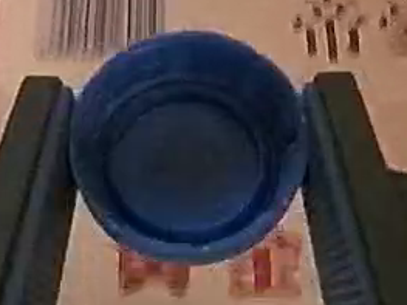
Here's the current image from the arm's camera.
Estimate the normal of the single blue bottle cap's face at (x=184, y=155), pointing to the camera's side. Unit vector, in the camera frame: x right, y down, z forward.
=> [-0.01, 0.07, -1.00]
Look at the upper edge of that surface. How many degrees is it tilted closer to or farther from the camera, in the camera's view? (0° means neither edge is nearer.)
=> 4° closer to the camera
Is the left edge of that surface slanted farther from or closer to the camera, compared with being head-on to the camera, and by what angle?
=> 2° farther from the camera
